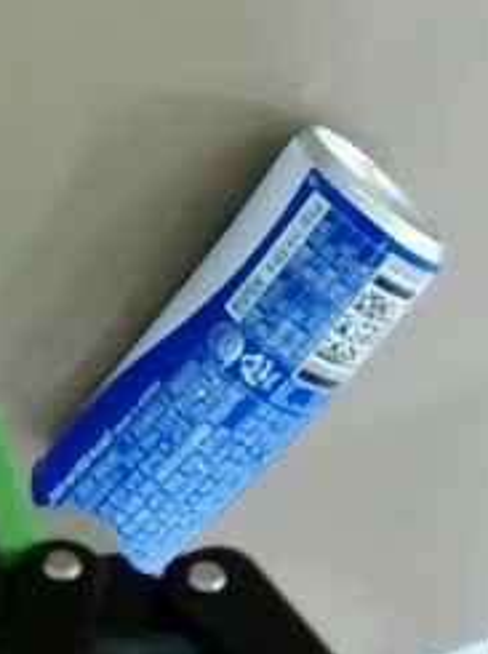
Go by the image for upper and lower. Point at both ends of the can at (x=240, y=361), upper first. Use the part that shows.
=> (x=389, y=173) and (x=78, y=537)
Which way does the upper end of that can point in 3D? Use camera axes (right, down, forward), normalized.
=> [0.61, -0.71, -0.35]
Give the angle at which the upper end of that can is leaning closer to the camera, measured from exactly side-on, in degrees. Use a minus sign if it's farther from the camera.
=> 24
